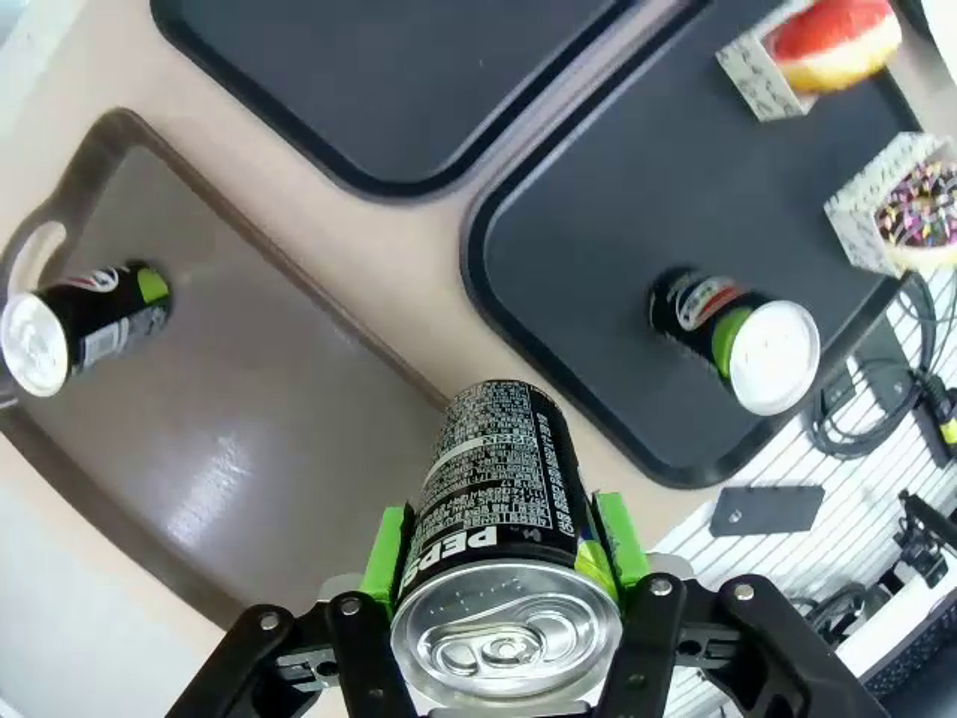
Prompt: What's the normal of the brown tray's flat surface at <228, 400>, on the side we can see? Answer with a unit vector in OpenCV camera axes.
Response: [0.03, 0.31, -0.95]

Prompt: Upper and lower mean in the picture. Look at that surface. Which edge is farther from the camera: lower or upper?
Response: lower

